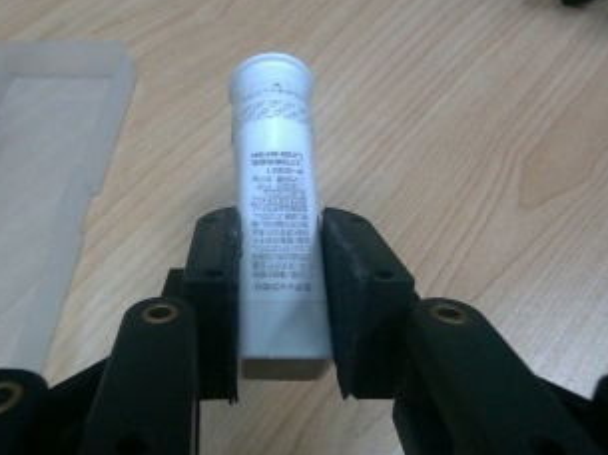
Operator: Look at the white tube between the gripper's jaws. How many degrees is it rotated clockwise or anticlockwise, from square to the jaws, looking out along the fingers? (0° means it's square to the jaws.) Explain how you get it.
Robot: Ends: upper 273,54; lower 285,378
Axis, lower to upper (right, down, forward): x=-0.06, y=-0.91, z=0.41
Fingers: x=-0.14, y=-0.29, z=0.95
Result: 0 degrees
